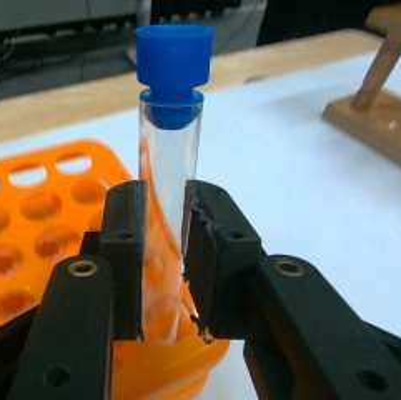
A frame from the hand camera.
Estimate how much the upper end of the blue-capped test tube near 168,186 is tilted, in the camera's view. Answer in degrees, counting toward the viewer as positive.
33
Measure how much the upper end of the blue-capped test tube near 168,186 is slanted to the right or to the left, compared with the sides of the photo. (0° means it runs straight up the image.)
4 degrees right
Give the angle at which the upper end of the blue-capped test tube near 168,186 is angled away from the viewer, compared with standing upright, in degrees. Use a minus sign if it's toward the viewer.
14
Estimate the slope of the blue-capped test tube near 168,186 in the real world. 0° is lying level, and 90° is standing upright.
75 degrees
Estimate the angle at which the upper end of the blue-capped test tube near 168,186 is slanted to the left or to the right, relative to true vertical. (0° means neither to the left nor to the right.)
4 degrees left
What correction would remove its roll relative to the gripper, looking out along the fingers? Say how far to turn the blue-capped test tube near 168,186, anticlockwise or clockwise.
Turn it 1 degree anticlockwise
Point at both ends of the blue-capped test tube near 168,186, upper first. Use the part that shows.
180,25 and 157,341
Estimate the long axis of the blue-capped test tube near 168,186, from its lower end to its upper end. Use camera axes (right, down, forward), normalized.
x=0.10, y=-0.87, z=-0.48
